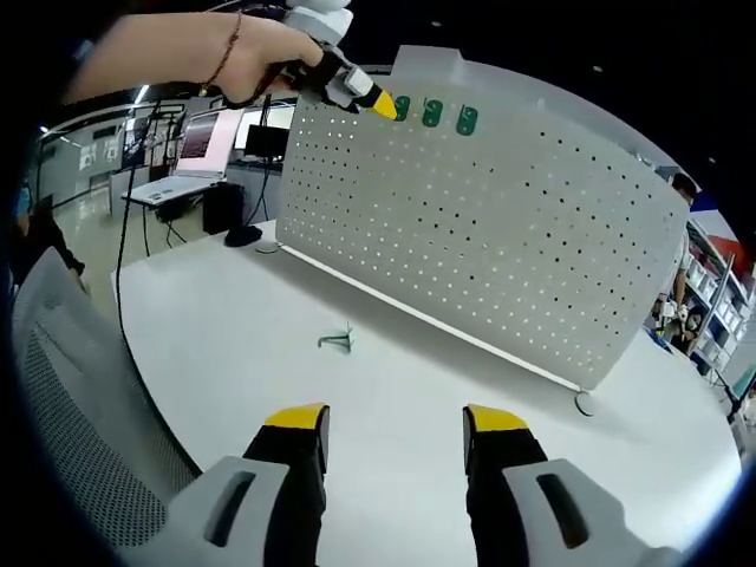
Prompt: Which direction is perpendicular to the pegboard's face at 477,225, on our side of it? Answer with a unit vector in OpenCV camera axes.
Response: [-0.49, 0.32, -0.81]

